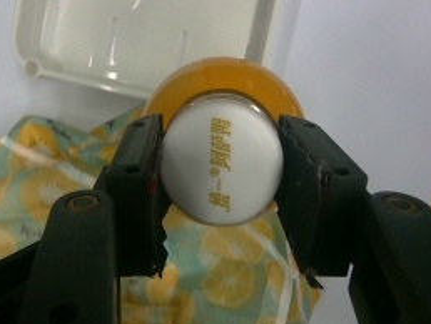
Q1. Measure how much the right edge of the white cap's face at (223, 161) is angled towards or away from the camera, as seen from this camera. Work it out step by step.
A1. Normal (right, down, forward): [-0.03, 0.23, -0.97]
Result: 0°.

